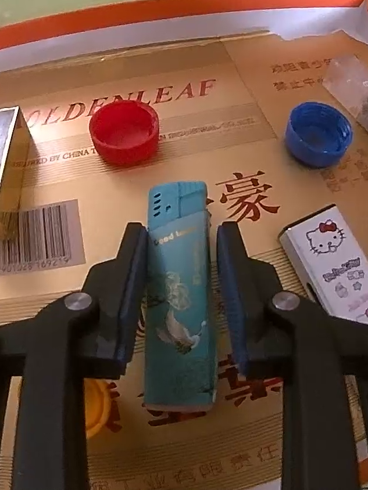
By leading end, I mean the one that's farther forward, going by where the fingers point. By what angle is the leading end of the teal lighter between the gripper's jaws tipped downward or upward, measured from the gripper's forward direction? upward by 40 degrees
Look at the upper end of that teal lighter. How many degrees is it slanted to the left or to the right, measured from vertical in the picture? to the left by 1 degree
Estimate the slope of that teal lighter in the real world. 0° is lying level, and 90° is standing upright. 5 degrees
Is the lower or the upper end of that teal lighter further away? the upper end
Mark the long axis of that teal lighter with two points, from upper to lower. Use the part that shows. (176, 181) and (182, 414)
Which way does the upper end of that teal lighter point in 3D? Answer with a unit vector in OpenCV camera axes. (-0.03, -0.95, 0.31)
